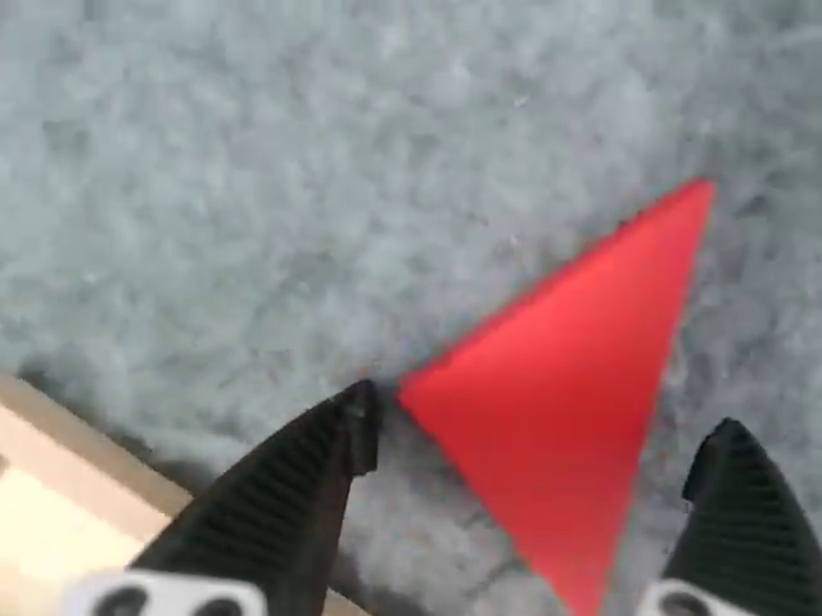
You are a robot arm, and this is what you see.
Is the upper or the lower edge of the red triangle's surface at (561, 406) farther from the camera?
Lower

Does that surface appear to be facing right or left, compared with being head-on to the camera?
Right

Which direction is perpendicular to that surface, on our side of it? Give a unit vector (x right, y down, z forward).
(0.07, 0.28, -0.96)

